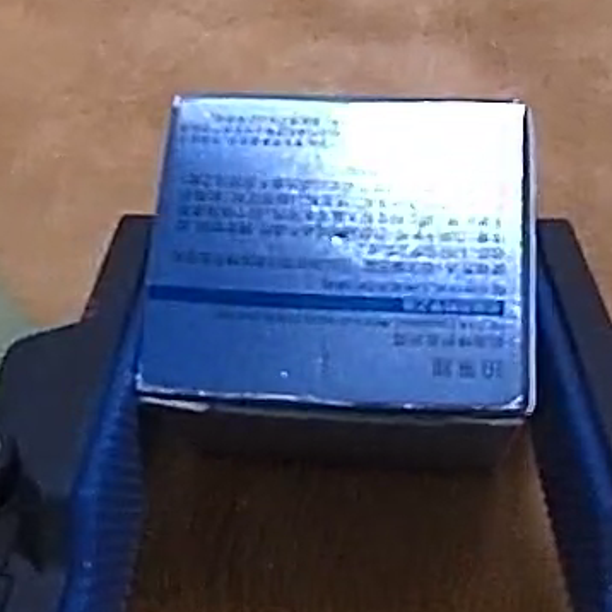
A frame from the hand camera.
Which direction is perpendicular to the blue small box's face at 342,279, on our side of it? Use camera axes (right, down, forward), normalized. x=-0.14, y=-0.32, z=-0.94
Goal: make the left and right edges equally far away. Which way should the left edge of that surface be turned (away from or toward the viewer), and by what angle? Turn it 7° toward the viewer.
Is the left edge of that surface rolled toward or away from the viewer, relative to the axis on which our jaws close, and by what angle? 7° away from the viewer.
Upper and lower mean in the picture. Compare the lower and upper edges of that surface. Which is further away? The upper edge.
